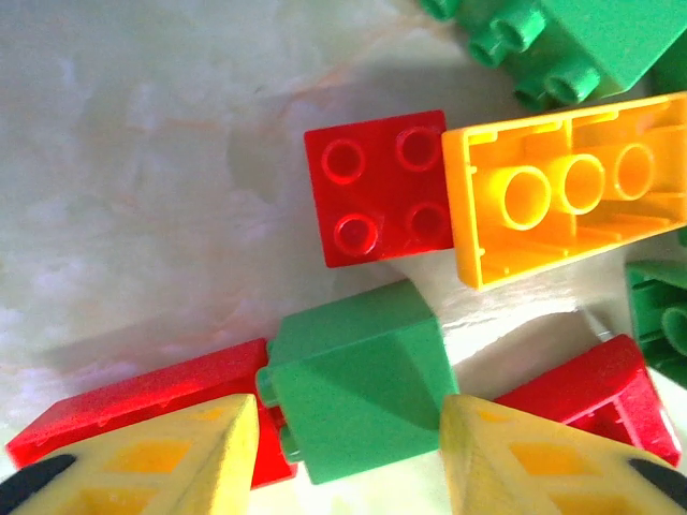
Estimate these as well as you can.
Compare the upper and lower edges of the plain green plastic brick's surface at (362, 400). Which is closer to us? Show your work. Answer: Normal (right, down, forward): (0.02, 0.21, -0.98)
Result: Upper.
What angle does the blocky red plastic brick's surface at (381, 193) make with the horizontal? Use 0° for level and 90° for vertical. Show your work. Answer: Normal (right, down, forward): (0.01, 0.25, -0.97)
Up: (0.03, 0.21, -0.98)
Result: 3°.
